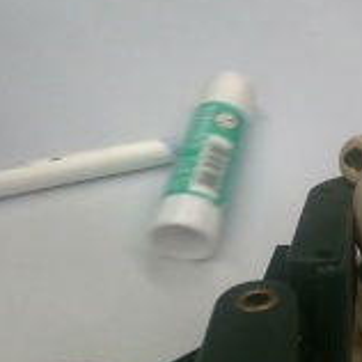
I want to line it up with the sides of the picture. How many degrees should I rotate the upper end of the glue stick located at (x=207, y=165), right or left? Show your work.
Ends: upper (x=235, y=73); lower (x=178, y=258)
Result: turn it 17 degrees left
